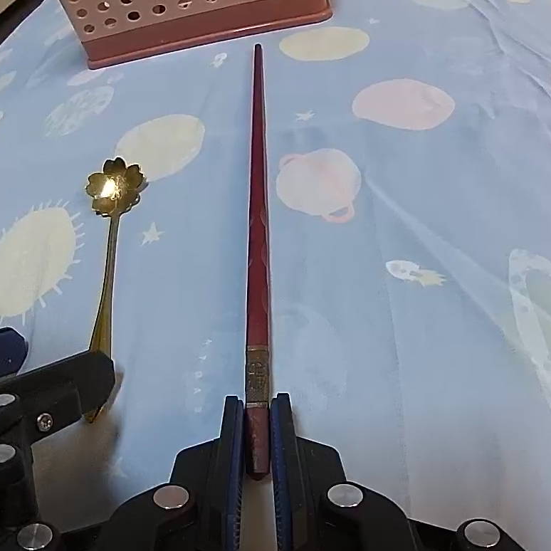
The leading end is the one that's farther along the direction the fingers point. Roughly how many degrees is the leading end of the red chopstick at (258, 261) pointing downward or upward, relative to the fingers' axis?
upward by 44 deg
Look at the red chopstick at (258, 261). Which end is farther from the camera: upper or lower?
the upper end
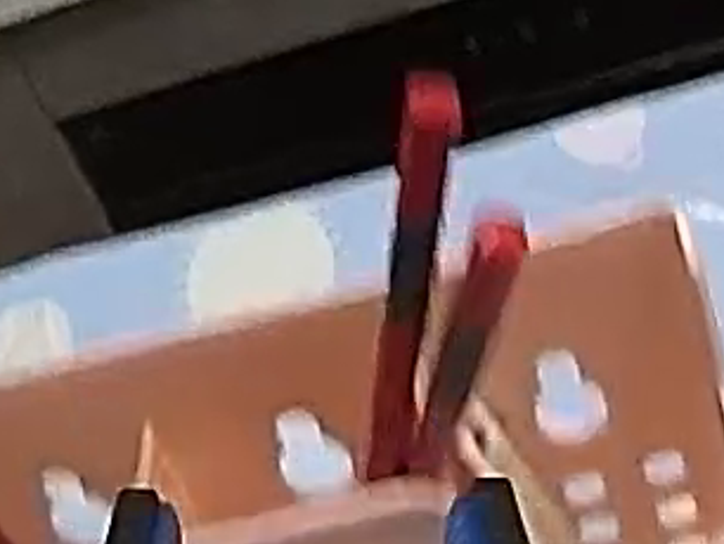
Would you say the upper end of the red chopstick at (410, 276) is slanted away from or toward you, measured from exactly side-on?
toward me
